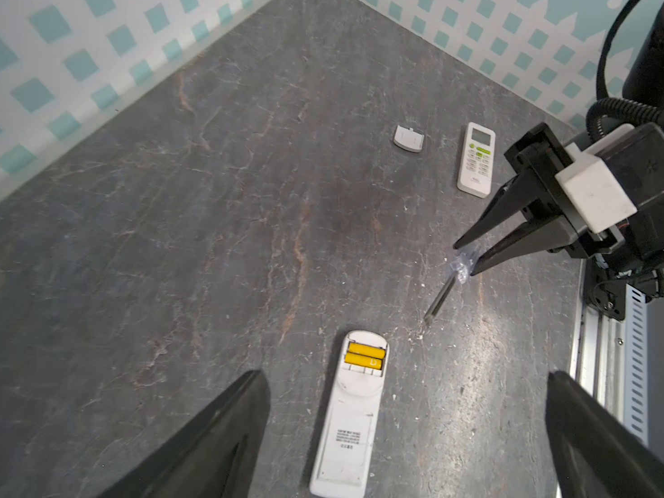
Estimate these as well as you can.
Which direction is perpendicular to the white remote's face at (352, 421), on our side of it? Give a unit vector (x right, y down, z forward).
[0.06, -0.34, -0.94]
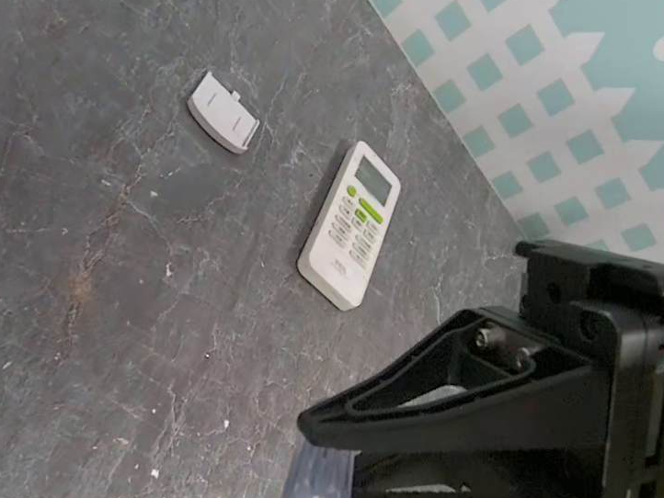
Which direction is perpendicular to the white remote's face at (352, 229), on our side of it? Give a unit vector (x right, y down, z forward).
[0.64, -0.34, -0.69]
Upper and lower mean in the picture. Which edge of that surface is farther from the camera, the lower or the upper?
the upper edge
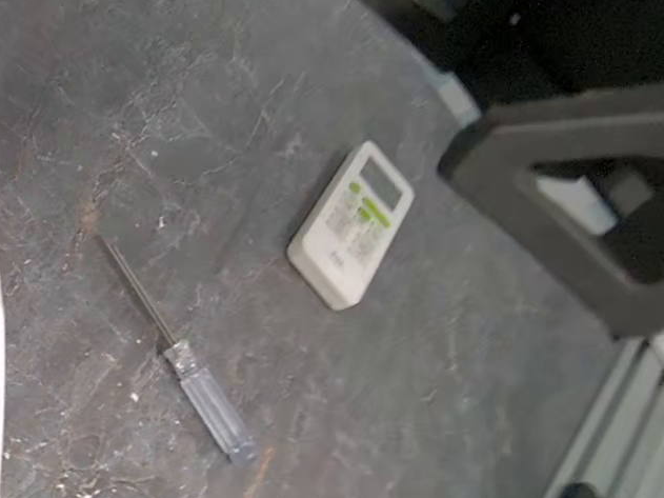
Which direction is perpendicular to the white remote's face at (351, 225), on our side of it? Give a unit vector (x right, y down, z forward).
[0.73, -0.40, -0.56]
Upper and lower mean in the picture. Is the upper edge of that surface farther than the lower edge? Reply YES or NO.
YES
